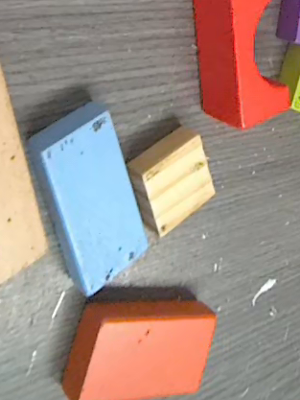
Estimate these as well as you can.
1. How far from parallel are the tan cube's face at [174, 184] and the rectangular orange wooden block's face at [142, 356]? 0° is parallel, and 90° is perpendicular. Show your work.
Normal (right, down, forward): (0.51, 0.31, -0.80)
Other normal: (0.51, 0.33, -0.79)
Result: 2 deg
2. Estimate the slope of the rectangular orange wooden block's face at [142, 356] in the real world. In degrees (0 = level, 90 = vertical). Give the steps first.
Normal (right, down, forward): (0.51, 0.33, -0.79)
Up: (0.53, 0.32, -0.78)
Result: 1 deg
